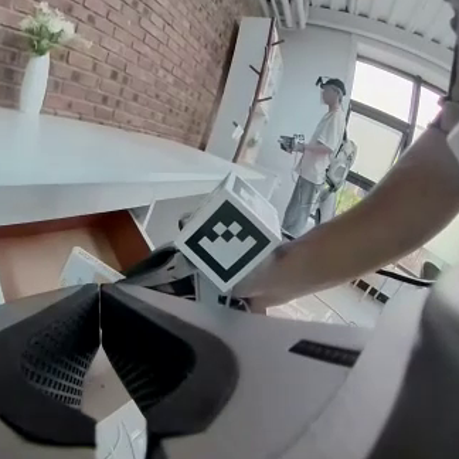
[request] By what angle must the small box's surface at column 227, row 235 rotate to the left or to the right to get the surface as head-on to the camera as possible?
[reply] turn it 4° left
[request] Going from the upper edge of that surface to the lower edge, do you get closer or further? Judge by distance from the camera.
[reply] further
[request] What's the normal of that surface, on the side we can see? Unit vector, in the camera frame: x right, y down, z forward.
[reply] [0.07, 0.22, -0.97]
